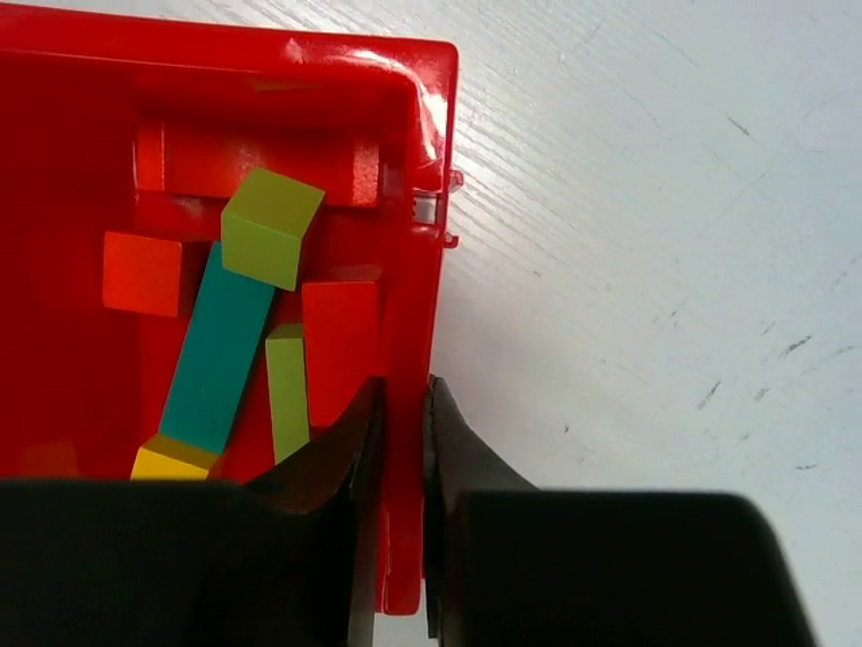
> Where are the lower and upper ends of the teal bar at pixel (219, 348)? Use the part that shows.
(189, 447) and (248, 253)
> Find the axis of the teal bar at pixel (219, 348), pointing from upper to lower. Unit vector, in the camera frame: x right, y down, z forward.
x=-0.35, y=0.92, z=0.17
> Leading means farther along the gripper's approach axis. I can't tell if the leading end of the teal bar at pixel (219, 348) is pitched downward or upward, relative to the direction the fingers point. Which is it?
up
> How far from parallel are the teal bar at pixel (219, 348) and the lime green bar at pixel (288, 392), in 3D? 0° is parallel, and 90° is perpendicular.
21°
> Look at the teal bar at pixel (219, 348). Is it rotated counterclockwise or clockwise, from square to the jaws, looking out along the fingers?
CW
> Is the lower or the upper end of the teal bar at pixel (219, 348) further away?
lower
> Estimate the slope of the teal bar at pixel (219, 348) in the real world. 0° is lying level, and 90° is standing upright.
1°
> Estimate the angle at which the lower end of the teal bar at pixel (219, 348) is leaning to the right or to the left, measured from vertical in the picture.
left by 17°
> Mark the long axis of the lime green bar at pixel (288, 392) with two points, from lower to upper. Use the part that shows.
(293, 461) and (283, 324)
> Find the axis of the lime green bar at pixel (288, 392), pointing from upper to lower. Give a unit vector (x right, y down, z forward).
x=-0.01, y=0.96, z=0.26
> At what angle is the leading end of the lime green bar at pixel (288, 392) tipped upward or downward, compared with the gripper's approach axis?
up by 55°
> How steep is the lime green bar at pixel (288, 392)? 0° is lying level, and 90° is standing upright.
4°
